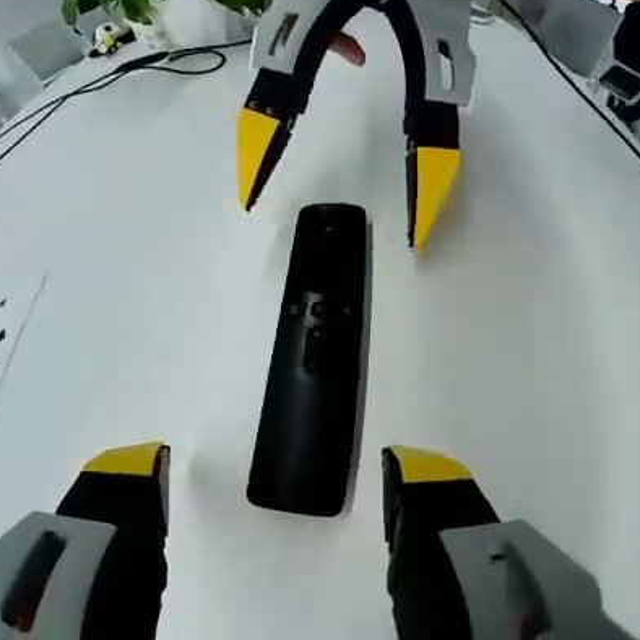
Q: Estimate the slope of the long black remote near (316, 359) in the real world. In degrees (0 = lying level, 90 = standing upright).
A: 1°
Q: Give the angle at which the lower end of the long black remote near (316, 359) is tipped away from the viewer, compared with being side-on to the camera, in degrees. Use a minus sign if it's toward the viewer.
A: -23
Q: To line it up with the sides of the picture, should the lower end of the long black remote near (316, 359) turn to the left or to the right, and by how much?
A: Turn it to the right by 6°
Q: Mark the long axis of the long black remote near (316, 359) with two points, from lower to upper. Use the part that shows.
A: (296, 513) and (330, 203)
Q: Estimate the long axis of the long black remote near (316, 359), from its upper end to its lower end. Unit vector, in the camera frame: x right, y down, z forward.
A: [-0.09, 0.90, -0.42]
